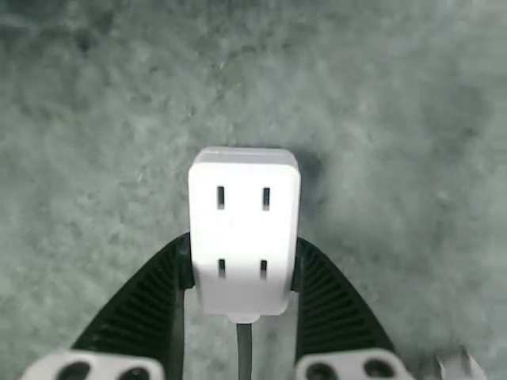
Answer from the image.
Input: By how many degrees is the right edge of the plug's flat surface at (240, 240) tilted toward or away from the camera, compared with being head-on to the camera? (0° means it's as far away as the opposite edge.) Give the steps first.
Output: Normal (right, down, forward): x=-0.03, y=0.41, z=-0.91
Result: toward by 4 degrees
